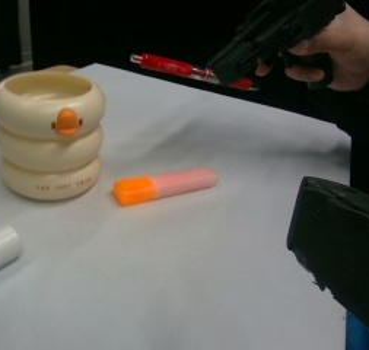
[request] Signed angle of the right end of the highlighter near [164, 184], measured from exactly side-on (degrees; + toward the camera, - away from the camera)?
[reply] -33
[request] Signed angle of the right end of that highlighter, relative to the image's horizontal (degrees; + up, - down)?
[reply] 12
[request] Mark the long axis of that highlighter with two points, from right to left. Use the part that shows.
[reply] [217, 173] and [114, 195]
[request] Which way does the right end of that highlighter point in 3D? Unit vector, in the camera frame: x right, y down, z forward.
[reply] [0.79, -0.17, 0.59]
